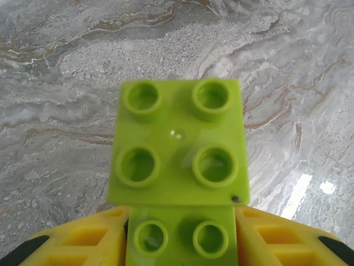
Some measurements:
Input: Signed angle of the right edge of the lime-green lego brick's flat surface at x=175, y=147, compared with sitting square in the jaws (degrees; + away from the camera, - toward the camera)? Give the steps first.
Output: Normal (right, down, forward): (0.02, -0.15, -0.99)
Line between the fingertips: (1.00, 0.00, -0.03)
Result: 3
